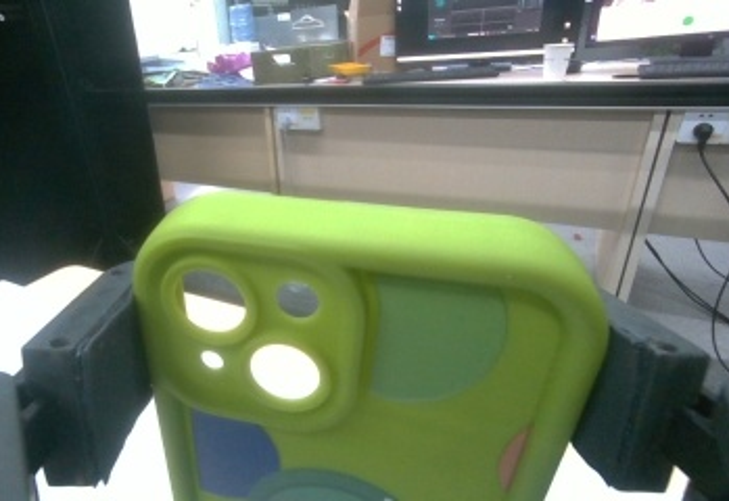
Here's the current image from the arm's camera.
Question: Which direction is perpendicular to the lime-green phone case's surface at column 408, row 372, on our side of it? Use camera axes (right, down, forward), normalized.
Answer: x=-0.04, y=0.36, z=-0.93

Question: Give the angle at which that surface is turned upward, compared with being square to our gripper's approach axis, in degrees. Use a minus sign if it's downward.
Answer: -4

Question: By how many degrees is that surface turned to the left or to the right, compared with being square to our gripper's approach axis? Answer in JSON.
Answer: {"direction": "left", "degrees": 11}

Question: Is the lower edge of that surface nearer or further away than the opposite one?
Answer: further away

